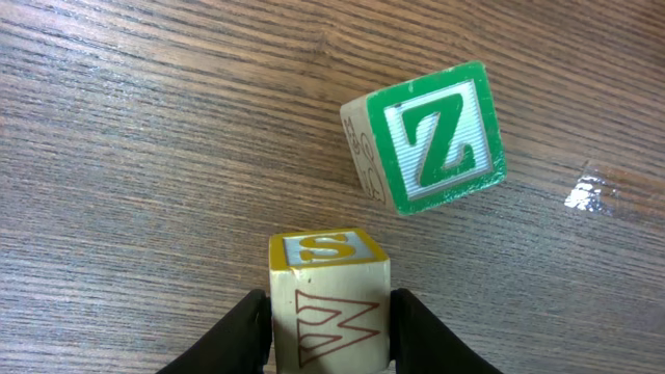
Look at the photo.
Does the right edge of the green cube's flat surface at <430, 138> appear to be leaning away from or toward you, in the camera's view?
Away
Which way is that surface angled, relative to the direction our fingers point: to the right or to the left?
Right
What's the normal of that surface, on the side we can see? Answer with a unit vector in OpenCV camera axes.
(0.15, 0.15, -0.98)
